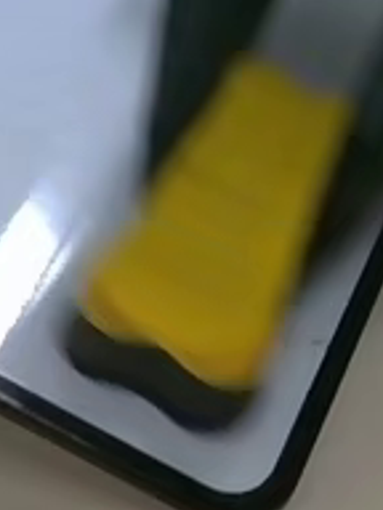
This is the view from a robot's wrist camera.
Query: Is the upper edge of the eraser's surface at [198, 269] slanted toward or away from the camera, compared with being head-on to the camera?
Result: away
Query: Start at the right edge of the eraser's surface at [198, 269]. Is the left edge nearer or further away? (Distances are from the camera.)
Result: nearer
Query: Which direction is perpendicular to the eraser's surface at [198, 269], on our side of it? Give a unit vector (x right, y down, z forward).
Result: x=0.21, y=-0.61, z=-0.76
